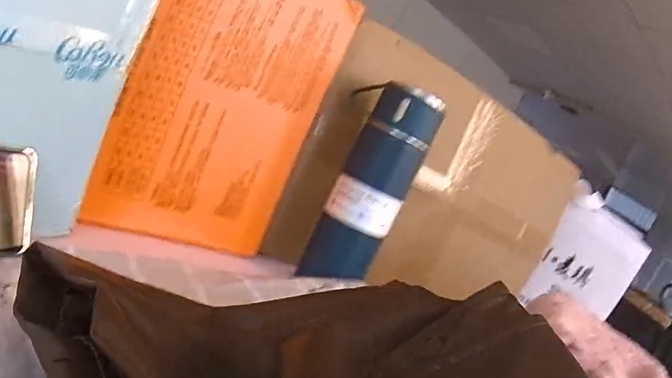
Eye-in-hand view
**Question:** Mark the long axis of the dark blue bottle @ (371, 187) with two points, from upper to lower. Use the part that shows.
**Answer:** (419, 87) and (323, 288)

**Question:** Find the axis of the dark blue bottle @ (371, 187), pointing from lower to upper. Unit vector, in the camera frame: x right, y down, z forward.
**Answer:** [0.41, -0.91, -0.09]

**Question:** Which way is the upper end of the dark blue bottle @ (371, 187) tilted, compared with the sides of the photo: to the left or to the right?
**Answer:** right

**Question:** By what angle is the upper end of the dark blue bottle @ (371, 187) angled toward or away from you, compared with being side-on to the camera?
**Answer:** toward by 4 degrees

